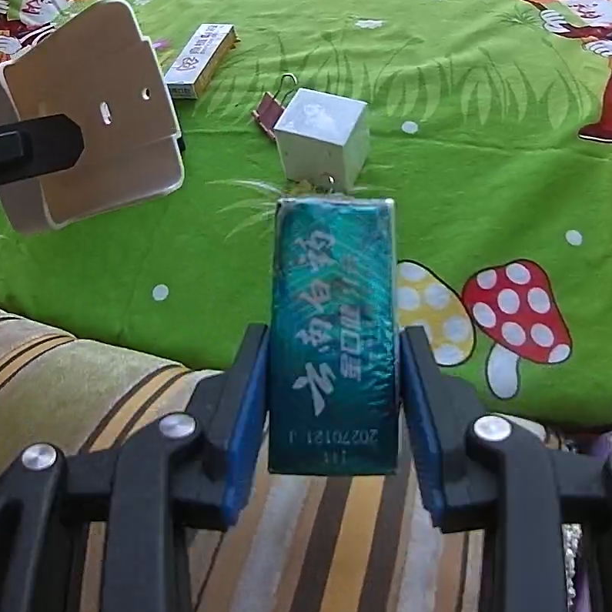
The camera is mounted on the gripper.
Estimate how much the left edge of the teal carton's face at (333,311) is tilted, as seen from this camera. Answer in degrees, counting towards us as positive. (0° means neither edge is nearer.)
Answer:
0
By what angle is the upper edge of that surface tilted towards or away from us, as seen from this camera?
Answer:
12° away
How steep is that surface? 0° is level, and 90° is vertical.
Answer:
12°
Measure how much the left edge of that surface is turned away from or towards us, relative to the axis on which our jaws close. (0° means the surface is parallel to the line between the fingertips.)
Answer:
0°
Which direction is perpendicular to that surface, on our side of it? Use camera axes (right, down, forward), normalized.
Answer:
x=-0.06, y=-0.22, z=-0.97
